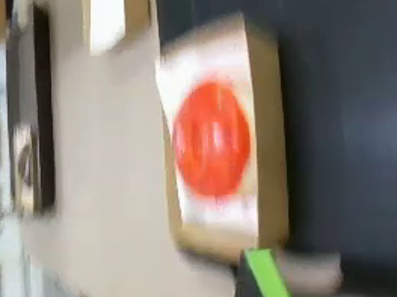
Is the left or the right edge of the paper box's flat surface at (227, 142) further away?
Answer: the left edge
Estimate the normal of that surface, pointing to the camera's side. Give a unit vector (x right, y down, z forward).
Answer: x=-0.84, y=0.07, z=-0.53
